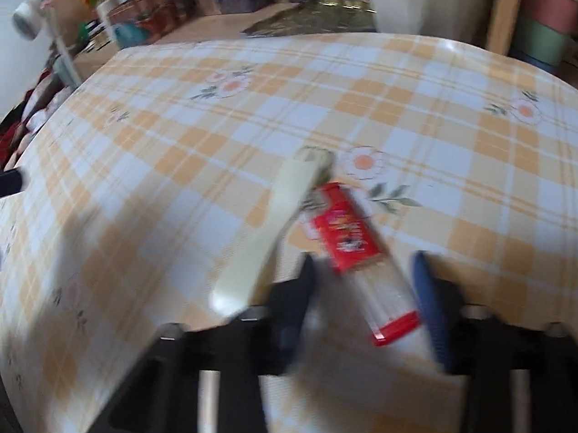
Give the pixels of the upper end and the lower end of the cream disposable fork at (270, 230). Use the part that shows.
(319, 144) and (227, 318)
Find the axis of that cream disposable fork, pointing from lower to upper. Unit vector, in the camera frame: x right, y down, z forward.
x=0.44, y=-0.82, z=0.38
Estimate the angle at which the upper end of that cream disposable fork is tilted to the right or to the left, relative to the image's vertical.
To the right by 28 deg.
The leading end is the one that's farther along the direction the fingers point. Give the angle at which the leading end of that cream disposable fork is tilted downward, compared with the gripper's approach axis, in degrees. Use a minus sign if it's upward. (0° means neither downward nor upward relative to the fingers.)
-40
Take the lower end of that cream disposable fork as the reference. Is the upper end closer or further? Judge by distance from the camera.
Further.
